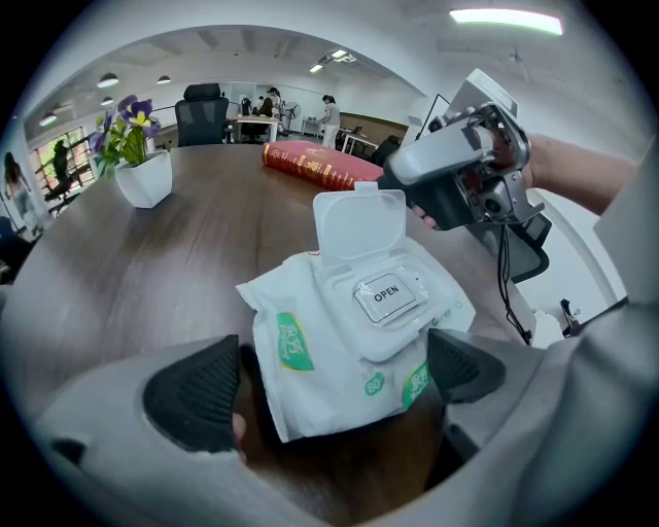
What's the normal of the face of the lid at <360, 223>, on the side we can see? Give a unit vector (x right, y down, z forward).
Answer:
(0.38, 0.21, -0.90)
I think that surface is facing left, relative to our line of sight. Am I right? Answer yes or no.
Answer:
no
